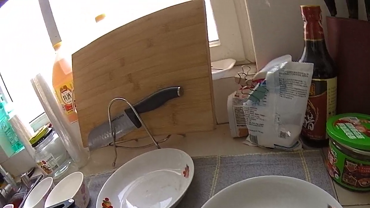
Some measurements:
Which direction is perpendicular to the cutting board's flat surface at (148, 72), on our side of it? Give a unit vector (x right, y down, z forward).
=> (-0.44, 0.05, -0.90)
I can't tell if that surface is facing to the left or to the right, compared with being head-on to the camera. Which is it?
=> left
